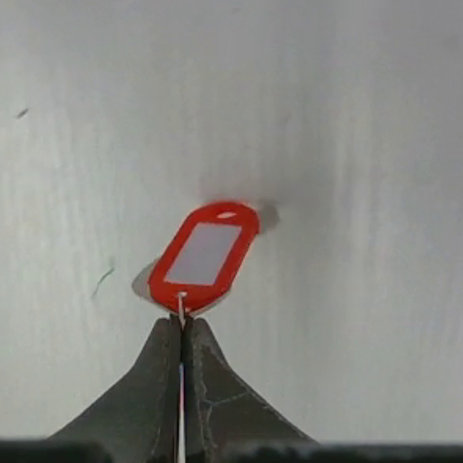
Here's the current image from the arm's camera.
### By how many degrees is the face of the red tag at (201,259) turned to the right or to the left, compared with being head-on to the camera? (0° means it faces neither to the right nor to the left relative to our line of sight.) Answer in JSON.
{"direction": "left", "degrees": 2}

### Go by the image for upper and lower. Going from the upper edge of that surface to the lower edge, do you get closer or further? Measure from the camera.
Closer.

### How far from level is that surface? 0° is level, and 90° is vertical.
77 deg.

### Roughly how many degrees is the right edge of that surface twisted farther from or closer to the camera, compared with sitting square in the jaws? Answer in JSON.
{"direction": "closer", "degrees": 2}

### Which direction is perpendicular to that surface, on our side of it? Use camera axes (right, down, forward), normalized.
[0.01, -0.85, -0.53]

